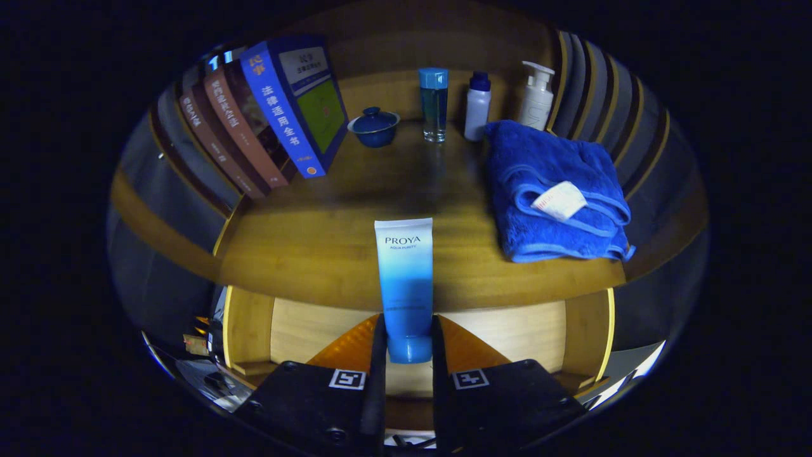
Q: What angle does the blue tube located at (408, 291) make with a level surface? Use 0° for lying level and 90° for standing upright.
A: 27°
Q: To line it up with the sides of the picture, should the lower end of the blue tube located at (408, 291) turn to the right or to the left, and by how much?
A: turn it 2° to the left
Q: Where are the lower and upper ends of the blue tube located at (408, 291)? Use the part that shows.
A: (411, 363) and (405, 219)
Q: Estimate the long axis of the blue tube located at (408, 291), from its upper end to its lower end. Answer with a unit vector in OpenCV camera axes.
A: x=0.03, y=1.00, z=-0.06
